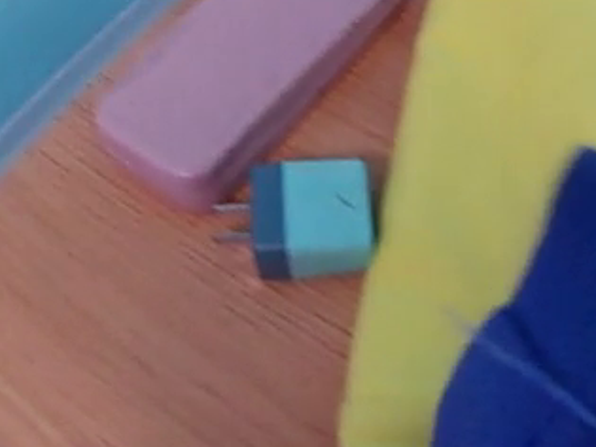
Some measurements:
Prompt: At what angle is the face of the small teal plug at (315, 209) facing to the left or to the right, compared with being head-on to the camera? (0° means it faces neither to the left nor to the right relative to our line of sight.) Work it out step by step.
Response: Normal (right, down, forward): [-0.06, -0.47, -0.88]
Result: Left by 3°

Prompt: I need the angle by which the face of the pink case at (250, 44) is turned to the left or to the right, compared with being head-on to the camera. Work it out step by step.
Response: Normal (right, down, forward): [-0.06, -0.49, -0.87]
Result: Left by 7°

